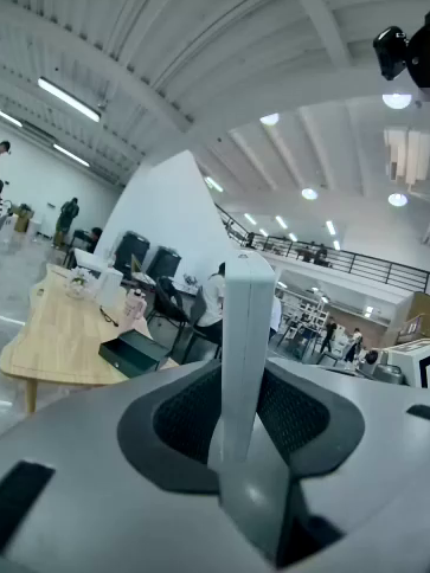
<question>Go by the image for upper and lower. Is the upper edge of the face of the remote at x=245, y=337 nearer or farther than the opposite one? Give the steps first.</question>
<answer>Normal (right, down, forward): x=-0.09, y=0.32, z=-0.94
Result: Nearer</answer>
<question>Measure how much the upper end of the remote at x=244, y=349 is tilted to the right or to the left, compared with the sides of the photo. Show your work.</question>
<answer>Ends: upper x=254, y=250; lower x=230, y=459
Result: 7 deg to the right</answer>
